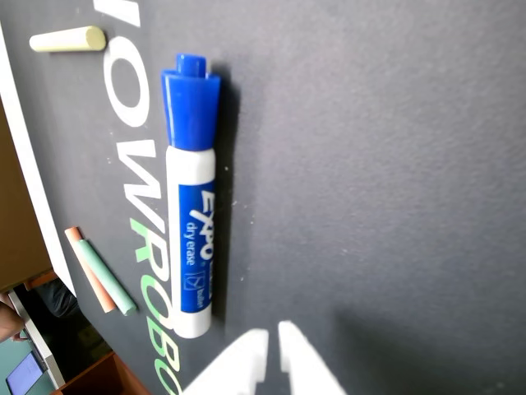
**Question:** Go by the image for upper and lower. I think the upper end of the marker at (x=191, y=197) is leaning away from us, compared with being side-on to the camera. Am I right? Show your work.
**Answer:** Ends: upper (x=188, y=54); lower (x=193, y=337)
Axis, lower to upper (right, down, forward): (0.10, -0.88, -0.46)
Result: no

